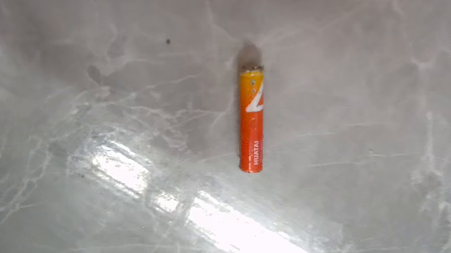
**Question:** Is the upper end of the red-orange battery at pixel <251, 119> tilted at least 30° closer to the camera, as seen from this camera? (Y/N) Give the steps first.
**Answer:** Ends: upper <251, 66>; lower <251, 172>
Axis, lower to upper (right, down, forward): x=-0.03, y=-0.94, z=-0.34
Result: N

